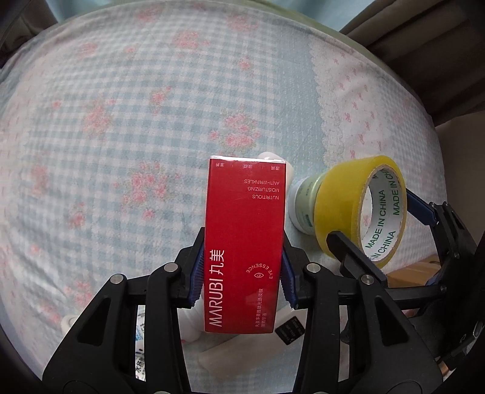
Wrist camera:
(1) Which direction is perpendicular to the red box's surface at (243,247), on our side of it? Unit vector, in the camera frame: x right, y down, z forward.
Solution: [0.07, -0.05, -1.00]
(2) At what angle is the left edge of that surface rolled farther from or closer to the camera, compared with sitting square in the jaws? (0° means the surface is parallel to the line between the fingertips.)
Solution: closer to the camera by 3°
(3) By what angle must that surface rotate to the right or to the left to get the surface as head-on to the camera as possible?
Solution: turn it to the left by 4°
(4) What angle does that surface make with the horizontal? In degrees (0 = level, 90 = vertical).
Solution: 9°
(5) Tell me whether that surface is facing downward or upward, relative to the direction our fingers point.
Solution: upward
